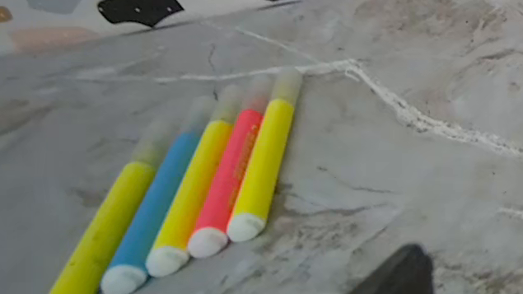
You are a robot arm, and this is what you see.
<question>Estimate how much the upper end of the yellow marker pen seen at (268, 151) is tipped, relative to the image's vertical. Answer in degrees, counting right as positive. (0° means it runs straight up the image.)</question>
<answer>16</answer>
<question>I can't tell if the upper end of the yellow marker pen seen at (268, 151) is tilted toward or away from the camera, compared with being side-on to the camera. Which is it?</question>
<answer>away from the camera</answer>
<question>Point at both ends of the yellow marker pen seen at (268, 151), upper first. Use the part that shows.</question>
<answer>(292, 69) and (242, 241)</answer>
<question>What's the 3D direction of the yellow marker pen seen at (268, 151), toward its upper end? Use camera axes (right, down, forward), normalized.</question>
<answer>(0.11, -0.62, 0.78)</answer>
